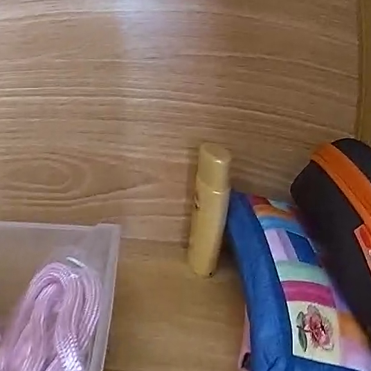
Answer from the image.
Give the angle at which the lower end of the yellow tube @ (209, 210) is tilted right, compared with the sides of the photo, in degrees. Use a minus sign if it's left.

-6

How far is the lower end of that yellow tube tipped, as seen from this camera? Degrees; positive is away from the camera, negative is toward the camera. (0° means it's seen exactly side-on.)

25

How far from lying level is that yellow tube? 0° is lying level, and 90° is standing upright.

88°

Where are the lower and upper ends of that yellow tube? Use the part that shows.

(199, 276) and (213, 144)

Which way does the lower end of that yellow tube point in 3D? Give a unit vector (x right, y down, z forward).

(-0.09, 0.92, 0.37)

